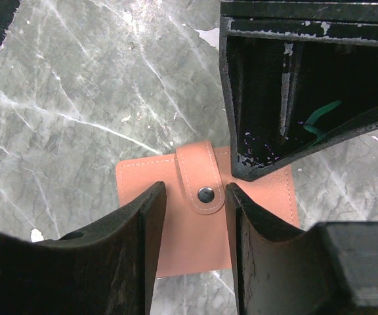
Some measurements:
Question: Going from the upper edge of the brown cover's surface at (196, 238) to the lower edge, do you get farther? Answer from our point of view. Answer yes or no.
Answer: Yes

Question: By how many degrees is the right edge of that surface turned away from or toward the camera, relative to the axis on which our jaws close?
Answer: Toward by 5°

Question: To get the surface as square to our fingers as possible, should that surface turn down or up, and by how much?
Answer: Turn it down by 41°

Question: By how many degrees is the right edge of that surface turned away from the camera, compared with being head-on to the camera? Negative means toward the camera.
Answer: -7

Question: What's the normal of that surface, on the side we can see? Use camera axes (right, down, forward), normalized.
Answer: x=-0.14, y=0.16, z=-0.98

